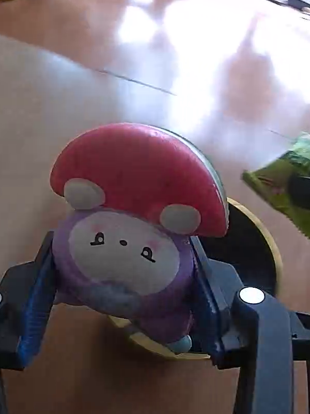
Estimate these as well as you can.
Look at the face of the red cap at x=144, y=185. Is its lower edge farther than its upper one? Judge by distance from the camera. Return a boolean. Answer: true
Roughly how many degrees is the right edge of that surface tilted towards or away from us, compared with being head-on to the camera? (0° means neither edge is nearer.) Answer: 6° towards us
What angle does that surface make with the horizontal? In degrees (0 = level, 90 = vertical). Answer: 62°
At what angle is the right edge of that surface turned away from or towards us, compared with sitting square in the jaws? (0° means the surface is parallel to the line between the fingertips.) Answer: 11° towards us
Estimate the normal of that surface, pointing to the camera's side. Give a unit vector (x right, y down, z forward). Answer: (-0.07, 0.40, -0.91)
